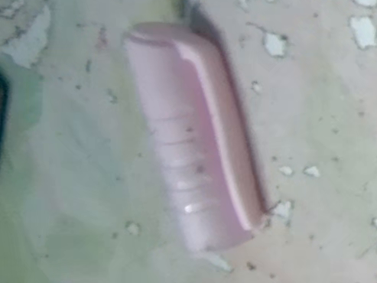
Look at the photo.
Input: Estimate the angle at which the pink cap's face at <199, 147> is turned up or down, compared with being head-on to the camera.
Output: 20° down.
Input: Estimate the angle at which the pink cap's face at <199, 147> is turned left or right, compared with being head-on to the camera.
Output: 7° left.
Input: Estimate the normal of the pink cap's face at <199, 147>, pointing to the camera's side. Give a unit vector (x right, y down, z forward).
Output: (-0.13, 0.33, -0.94)
